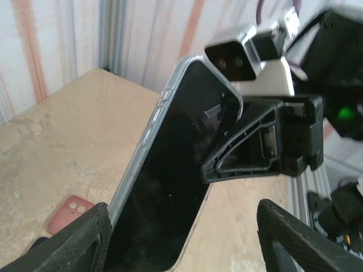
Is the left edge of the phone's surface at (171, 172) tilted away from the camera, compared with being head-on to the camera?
no
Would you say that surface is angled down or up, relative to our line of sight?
down
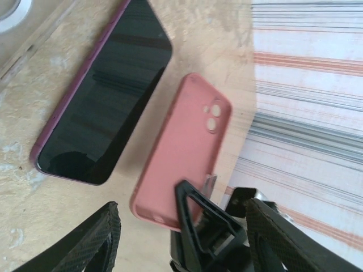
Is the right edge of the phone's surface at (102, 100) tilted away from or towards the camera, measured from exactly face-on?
away
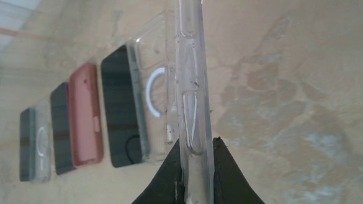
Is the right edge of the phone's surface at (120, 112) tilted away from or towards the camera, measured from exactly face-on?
towards
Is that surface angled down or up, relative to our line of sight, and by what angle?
3° down
